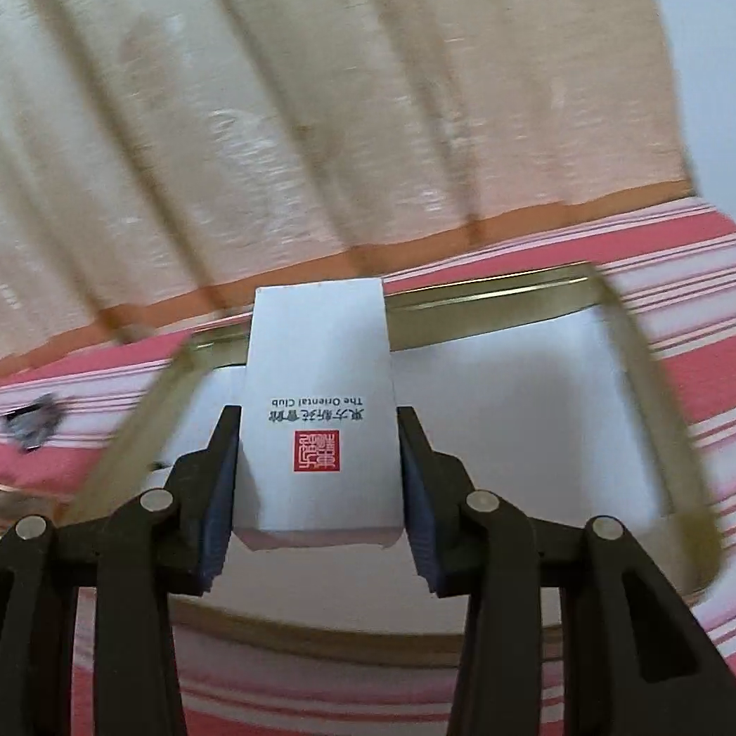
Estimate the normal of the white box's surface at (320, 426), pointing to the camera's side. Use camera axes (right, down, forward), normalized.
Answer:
x=0.02, y=-0.47, z=-0.88
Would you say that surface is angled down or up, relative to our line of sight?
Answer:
up
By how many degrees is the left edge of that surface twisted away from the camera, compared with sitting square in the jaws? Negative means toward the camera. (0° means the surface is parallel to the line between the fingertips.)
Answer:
5
